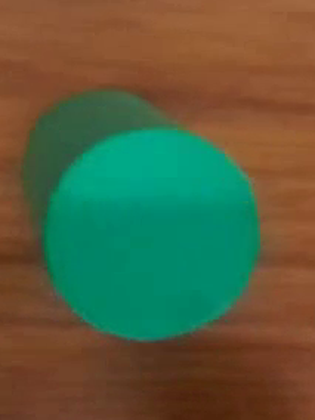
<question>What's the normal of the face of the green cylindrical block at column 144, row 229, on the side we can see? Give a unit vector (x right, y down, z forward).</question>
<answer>x=0.18, y=0.29, z=-0.94</answer>
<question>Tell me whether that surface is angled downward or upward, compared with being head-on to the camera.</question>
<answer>downward</answer>
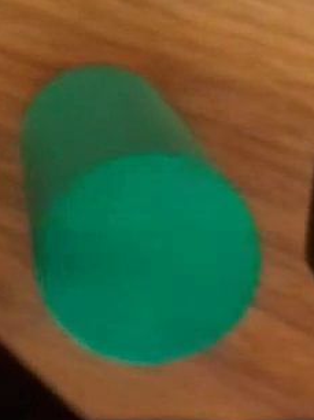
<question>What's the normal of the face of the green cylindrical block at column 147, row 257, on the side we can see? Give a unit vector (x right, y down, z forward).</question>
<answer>x=0.12, y=0.28, z=-0.95</answer>
